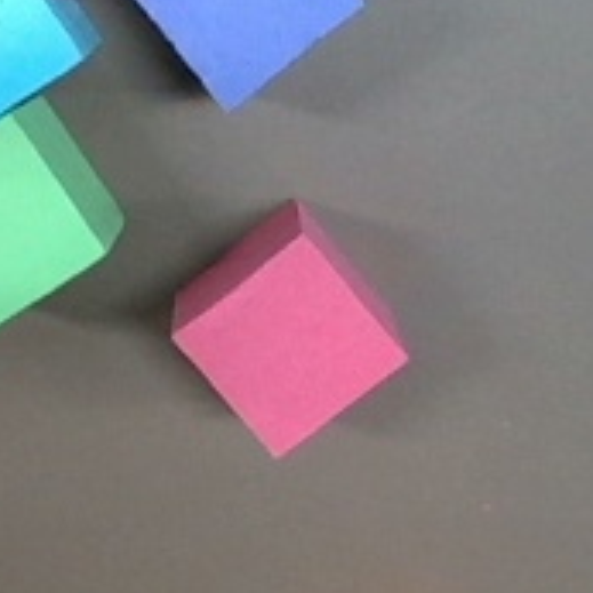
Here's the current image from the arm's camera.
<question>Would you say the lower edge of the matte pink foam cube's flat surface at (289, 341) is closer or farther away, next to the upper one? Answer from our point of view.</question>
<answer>Farther away.</answer>
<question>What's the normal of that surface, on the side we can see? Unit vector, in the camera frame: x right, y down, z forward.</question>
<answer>[0.01, 0.26, -0.97]</answer>
